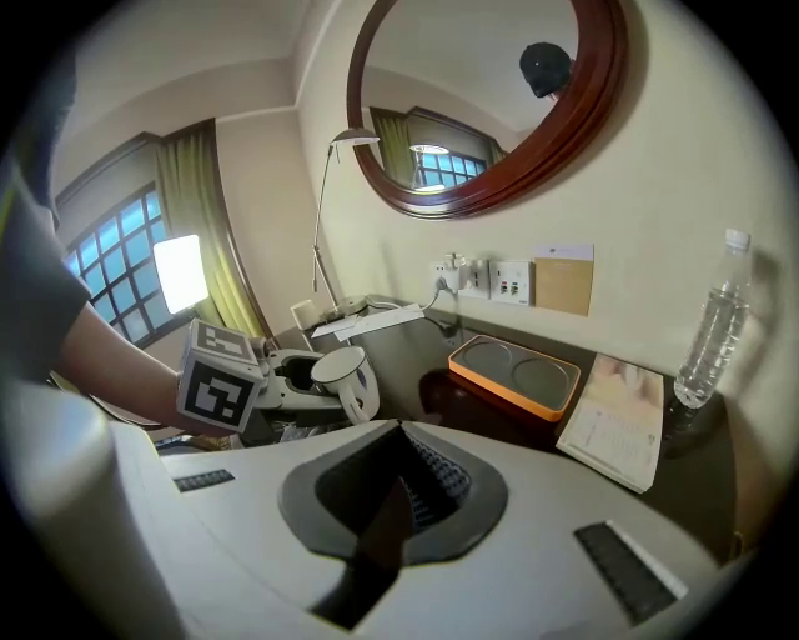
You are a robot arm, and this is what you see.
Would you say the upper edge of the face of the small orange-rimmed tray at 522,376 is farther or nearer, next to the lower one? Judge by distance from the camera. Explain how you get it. Normal (right, down, forward): (-0.25, -0.89, -0.39)
Result: Farther.
